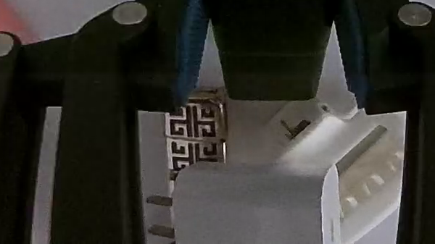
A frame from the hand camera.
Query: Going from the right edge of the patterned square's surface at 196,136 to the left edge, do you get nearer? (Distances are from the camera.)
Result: No.
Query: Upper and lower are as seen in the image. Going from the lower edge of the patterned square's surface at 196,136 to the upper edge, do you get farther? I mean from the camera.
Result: No.
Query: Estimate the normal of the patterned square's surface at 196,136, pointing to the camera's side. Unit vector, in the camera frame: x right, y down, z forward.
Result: (-0.09, 0.37, -0.92)
